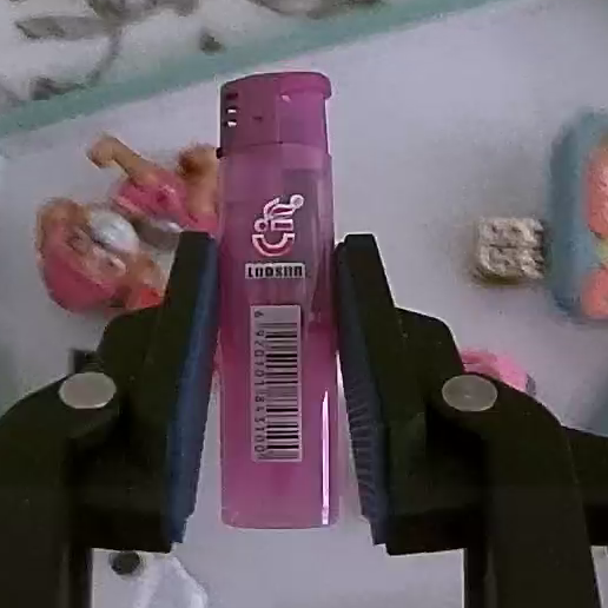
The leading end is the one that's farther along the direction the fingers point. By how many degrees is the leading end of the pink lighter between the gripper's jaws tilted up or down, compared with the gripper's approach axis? up by 49°
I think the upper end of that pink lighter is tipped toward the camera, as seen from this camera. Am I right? no
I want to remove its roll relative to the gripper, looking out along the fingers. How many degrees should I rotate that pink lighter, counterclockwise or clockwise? 0°
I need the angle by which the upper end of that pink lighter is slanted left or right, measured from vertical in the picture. 0°
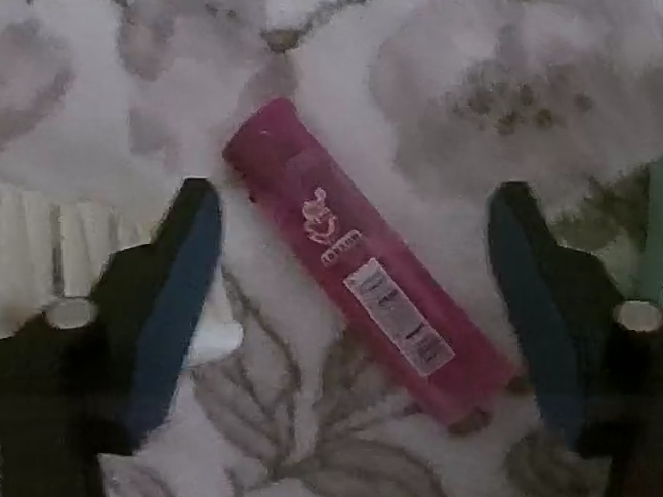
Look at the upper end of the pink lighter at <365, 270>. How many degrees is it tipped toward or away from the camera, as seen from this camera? away by 7°
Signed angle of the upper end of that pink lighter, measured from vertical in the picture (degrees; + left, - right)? 39
